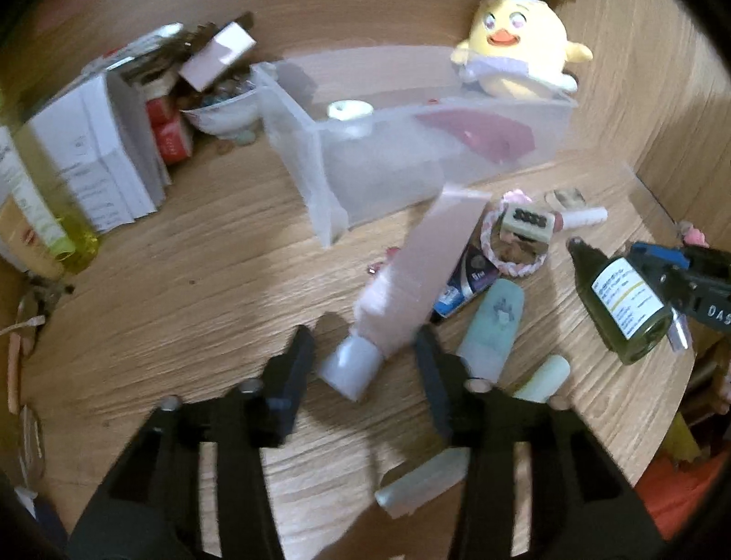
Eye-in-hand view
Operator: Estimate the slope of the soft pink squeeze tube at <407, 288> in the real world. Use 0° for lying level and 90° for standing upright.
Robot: 1 degree
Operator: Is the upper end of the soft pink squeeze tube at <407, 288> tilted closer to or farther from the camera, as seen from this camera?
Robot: farther
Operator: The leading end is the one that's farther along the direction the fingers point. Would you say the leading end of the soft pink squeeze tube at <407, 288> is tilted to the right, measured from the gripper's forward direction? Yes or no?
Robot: yes
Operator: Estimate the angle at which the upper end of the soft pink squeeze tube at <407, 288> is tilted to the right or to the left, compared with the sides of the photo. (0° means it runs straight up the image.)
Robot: 33 degrees right
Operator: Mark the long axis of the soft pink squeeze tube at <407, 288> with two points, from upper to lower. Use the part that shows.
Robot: <472, 183> and <336, 390>
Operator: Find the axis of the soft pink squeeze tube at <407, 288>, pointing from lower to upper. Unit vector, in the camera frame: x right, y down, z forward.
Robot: x=0.55, y=-0.72, z=0.42
